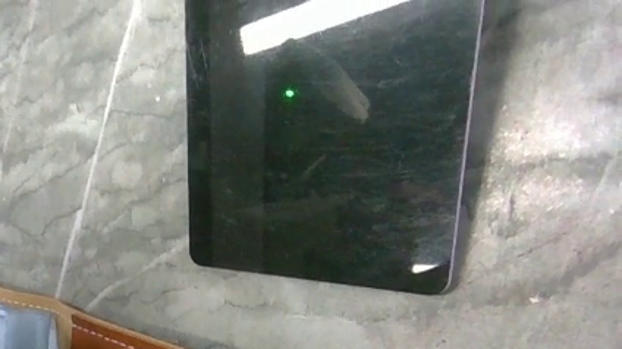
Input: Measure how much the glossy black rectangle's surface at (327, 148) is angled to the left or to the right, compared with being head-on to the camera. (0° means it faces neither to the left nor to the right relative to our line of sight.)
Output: 29° to the left
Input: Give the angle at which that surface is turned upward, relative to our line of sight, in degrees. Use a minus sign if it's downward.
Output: -1
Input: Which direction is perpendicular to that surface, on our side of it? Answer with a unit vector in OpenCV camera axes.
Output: (-0.50, 0.04, -0.87)
